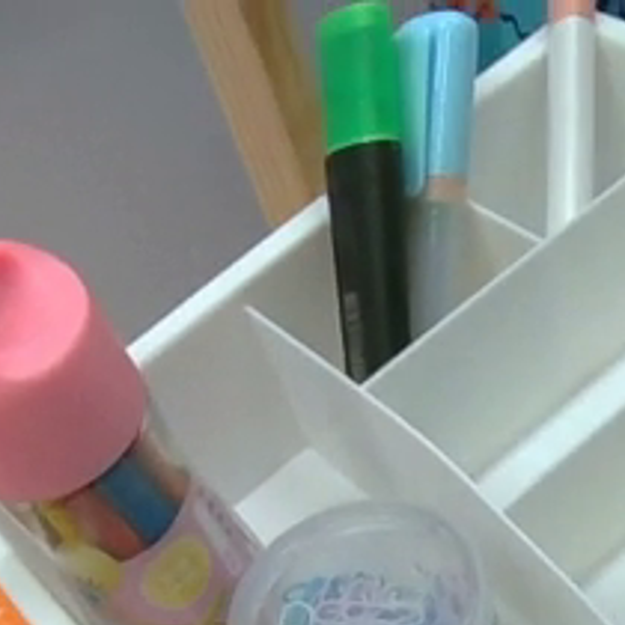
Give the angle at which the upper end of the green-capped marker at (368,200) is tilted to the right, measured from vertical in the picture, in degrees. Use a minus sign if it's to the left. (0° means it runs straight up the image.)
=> -4
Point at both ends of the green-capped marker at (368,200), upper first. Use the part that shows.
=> (355,2) and (380,378)
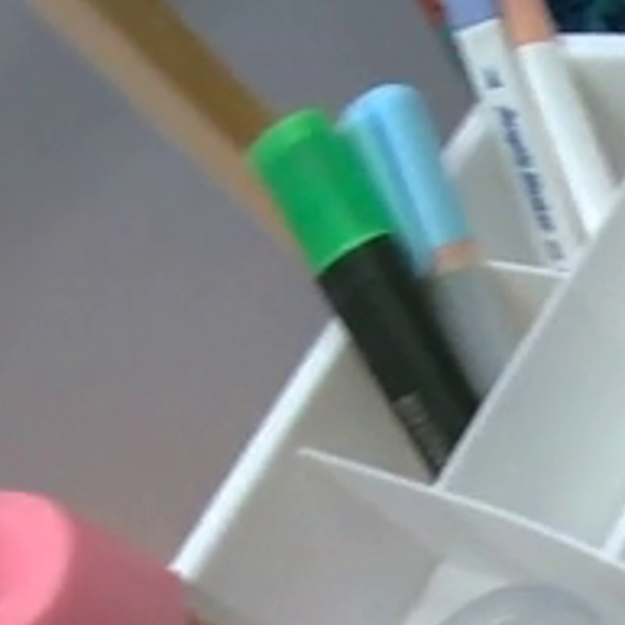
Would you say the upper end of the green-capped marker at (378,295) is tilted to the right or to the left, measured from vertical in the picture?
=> left
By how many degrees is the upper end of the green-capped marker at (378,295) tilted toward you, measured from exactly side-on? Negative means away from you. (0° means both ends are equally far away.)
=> -12
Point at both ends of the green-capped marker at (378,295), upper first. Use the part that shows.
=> (286,116) and (461,458)
